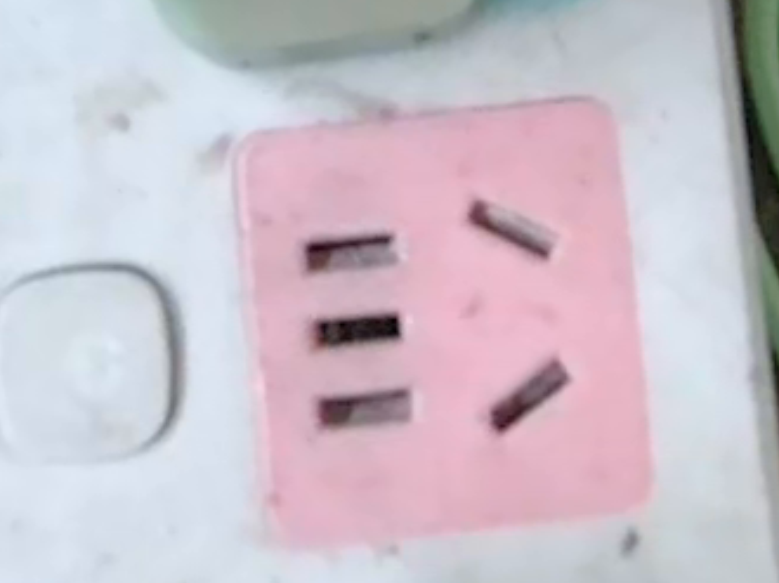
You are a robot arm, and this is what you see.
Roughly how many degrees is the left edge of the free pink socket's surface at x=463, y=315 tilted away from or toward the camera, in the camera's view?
3° toward the camera
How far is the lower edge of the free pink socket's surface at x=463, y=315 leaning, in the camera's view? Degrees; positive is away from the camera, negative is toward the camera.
1
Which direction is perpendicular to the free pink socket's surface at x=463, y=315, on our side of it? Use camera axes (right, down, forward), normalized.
[0.00, 0.00, -1.00]
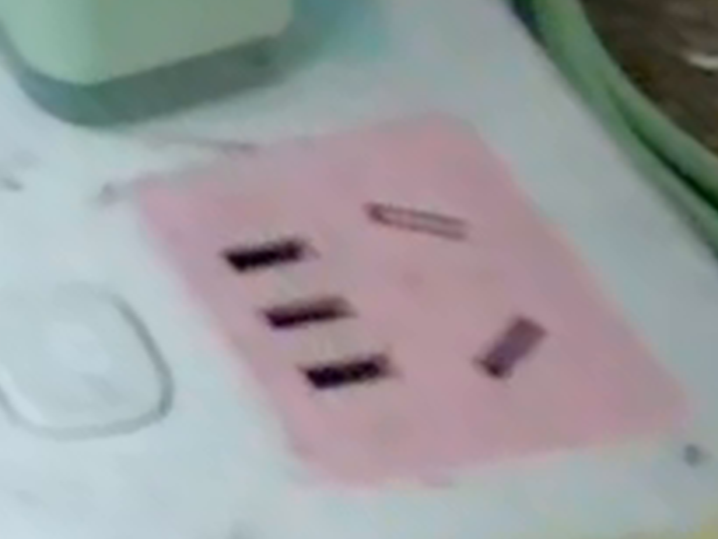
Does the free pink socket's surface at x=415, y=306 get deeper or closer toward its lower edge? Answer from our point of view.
closer
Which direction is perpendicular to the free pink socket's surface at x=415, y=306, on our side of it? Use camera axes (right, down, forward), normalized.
[0.09, -0.44, -0.89]
